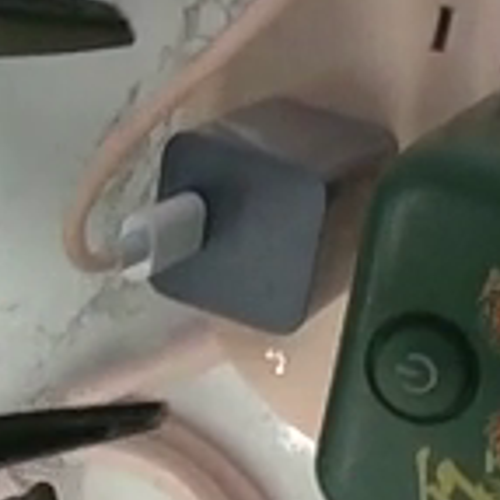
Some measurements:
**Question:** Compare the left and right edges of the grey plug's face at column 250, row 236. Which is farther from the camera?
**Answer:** the left edge

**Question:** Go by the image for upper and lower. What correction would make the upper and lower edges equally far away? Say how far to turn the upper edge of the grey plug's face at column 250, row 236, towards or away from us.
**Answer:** turn it 14 deg away from us

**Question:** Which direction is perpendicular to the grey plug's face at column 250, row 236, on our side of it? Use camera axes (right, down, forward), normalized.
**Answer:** [-0.42, 0.23, -0.88]

